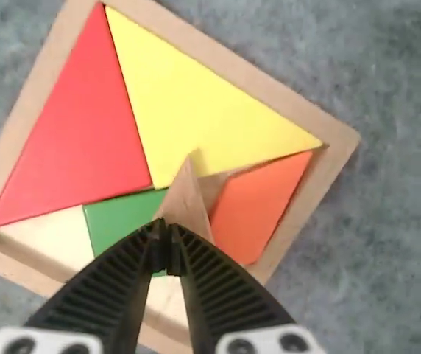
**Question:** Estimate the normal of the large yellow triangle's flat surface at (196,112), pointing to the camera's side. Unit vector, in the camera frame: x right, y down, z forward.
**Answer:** x=0.09, y=0.18, z=-0.98

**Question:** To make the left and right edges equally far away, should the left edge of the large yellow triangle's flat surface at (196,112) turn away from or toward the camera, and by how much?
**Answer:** turn it away from the camera by 3 deg

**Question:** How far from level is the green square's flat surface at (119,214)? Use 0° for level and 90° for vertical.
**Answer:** 1 deg

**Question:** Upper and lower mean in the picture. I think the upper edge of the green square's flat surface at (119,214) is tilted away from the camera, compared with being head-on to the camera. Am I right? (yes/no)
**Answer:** no

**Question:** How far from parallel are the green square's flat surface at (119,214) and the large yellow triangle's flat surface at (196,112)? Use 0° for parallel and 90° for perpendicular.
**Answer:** 1 deg

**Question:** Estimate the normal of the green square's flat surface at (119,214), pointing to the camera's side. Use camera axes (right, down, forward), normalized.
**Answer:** x=0.09, y=0.19, z=-0.98

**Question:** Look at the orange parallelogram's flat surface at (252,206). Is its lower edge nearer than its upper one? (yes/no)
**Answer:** no

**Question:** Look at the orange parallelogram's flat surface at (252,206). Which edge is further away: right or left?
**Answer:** right

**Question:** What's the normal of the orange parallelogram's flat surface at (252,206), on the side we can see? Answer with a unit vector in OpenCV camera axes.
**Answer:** x=0.09, y=0.19, z=-0.98

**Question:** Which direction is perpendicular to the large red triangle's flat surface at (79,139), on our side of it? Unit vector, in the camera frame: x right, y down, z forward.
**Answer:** x=0.09, y=0.19, z=-0.98

